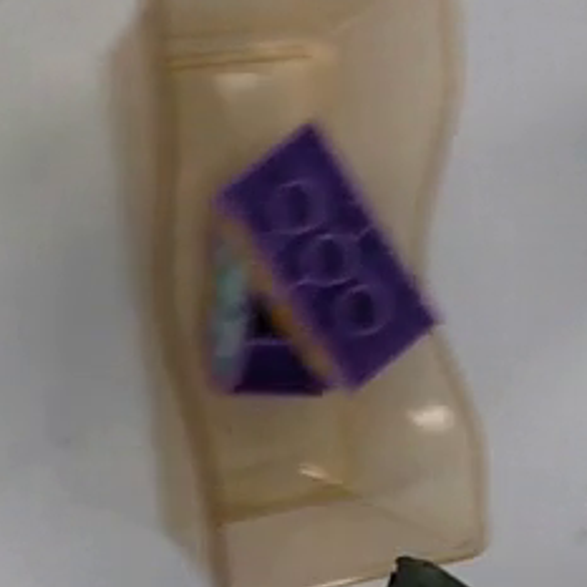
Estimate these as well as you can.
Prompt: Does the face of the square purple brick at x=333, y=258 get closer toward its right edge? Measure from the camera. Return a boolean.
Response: False

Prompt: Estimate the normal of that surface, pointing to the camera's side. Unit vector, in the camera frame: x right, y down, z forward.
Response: [0.37, -0.02, -0.93]

